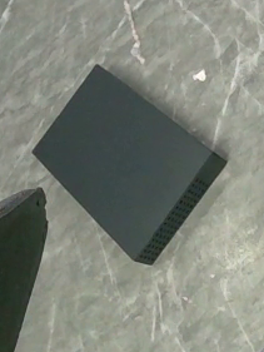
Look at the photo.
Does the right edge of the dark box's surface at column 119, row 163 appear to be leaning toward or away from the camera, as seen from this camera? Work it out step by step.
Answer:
Normal (right, down, forward): x=-0.57, y=-0.29, z=-0.77
Result: toward
